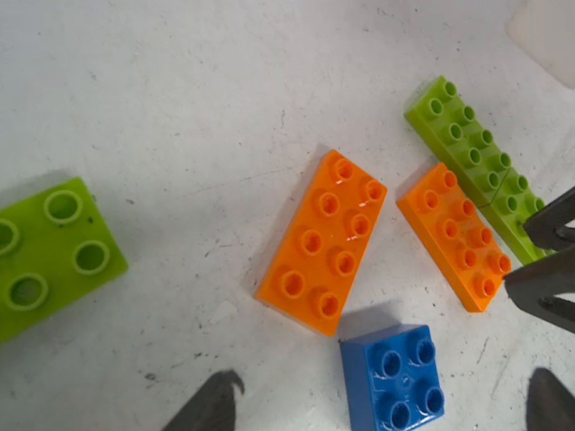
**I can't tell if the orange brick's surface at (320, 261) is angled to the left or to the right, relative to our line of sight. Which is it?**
Right.

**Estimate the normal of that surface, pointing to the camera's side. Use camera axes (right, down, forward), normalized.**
[0.40, -0.15, -0.91]

